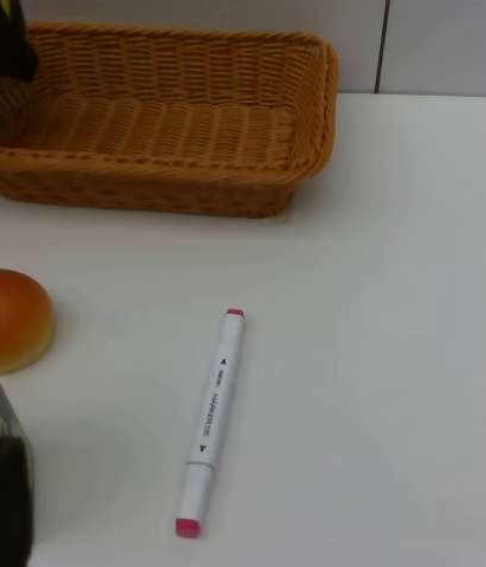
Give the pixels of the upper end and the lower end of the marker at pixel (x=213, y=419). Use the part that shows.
(x=238, y=309) and (x=186, y=537)

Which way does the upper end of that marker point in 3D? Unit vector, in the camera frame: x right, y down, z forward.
(0.16, -0.70, 0.70)

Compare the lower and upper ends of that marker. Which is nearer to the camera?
the lower end

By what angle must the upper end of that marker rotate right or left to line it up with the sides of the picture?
turn it left by 13°

